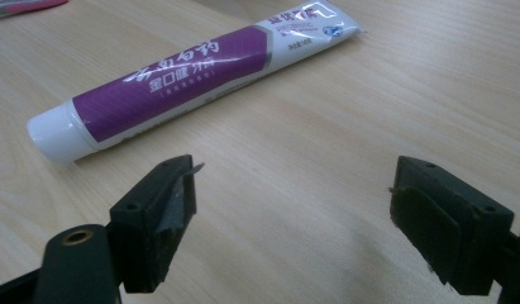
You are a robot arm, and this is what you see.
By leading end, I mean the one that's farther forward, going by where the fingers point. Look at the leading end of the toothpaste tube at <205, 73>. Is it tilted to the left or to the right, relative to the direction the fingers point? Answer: to the right
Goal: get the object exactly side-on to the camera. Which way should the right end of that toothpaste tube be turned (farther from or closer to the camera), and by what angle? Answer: turn it closer to the camera by 16 degrees
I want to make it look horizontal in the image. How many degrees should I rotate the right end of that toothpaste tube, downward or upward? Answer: turn it downward by 23 degrees
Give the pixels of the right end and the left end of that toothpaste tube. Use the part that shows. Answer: <356, 8> and <38, 146>
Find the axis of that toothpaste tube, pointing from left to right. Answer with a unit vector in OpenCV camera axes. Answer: x=0.85, y=-0.47, z=0.25
